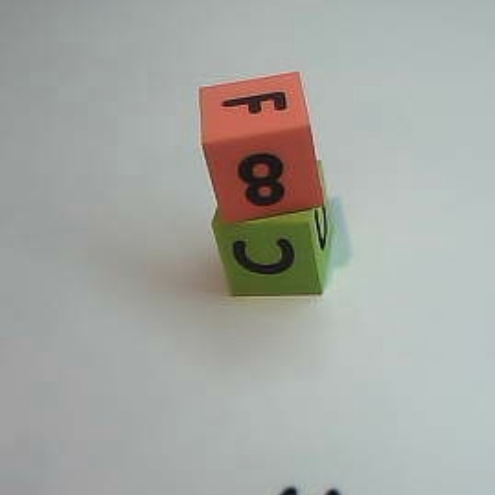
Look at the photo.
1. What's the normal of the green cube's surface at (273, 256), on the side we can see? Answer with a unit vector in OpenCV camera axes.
x=-0.17, y=0.68, z=-0.71
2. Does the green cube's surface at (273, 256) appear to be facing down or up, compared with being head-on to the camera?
down
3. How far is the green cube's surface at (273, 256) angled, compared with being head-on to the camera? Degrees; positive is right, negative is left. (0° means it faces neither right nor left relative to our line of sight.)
-12
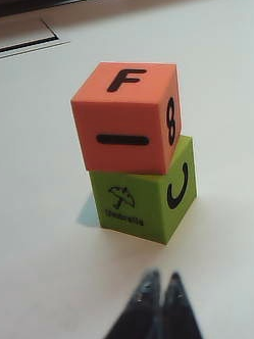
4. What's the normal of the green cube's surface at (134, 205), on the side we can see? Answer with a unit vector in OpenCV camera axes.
x=-0.50, y=0.58, z=-0.64
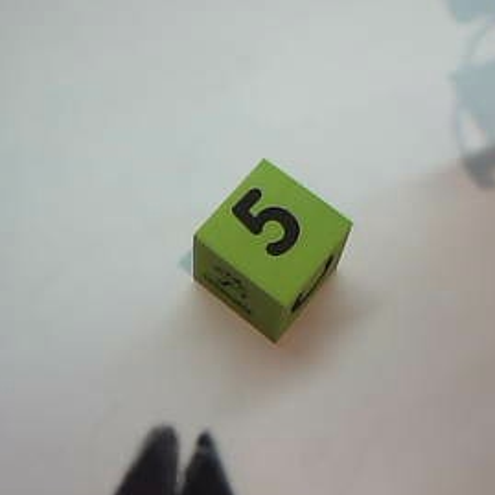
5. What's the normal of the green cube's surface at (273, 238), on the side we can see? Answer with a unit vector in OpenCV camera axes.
x=0.06, y=-0.37, z=-0.93
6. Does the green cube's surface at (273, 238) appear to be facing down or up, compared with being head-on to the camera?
up
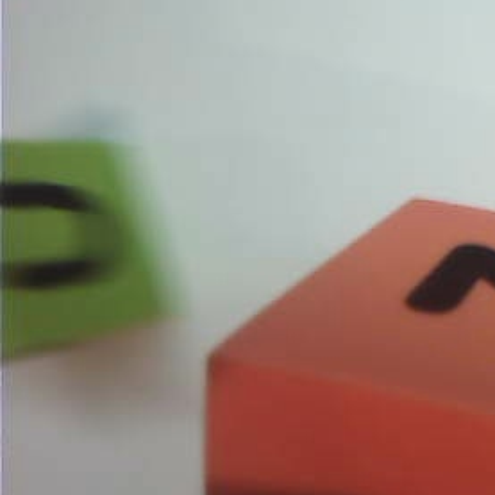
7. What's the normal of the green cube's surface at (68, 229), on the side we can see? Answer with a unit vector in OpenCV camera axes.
x=0.42, y=-0.45, z=-0.79
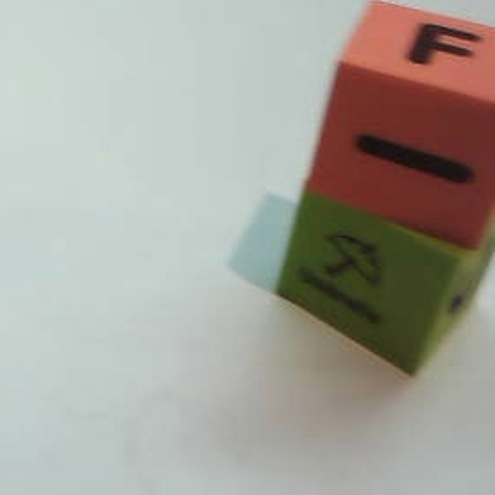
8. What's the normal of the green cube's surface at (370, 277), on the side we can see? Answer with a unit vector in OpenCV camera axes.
x=-0.56, y=0.45, z=-0.70
